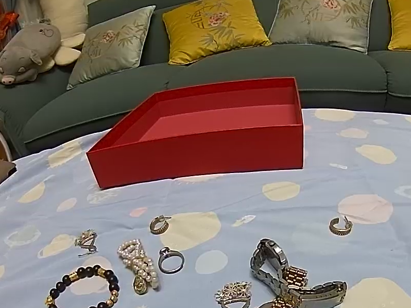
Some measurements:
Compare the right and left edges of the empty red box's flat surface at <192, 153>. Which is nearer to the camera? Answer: right
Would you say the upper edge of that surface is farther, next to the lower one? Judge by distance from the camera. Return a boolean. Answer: false
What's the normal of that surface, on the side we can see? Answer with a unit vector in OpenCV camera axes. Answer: [-0.19, 0.45, -0.87]
